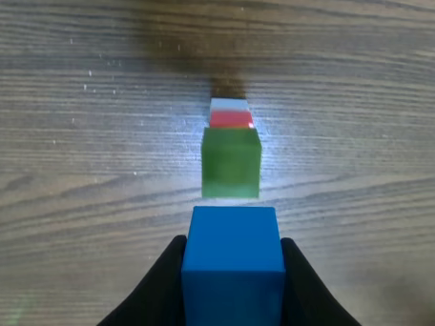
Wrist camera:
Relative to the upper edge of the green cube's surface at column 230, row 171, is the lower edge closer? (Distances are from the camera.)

No.

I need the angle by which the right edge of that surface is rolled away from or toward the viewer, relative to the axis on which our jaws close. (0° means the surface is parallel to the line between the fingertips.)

Away from the viewer by 1 degree.

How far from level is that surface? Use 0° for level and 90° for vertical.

7 degrees.

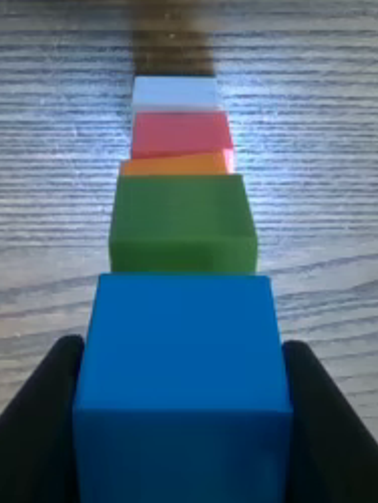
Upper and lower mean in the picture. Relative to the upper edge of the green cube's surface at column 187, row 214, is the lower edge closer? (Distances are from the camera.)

Yes.

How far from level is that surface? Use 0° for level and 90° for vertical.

86 degrees.

